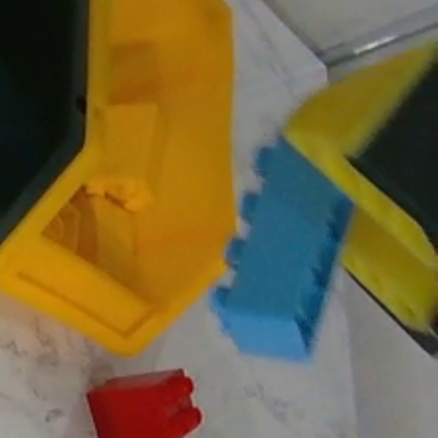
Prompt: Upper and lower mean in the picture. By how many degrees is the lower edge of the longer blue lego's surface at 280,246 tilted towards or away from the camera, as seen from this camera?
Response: 26 degrees towards

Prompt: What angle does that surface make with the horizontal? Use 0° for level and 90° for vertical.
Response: 61 degrees

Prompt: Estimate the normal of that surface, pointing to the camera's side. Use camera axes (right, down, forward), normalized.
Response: (0.05, -0.46, -0.89)

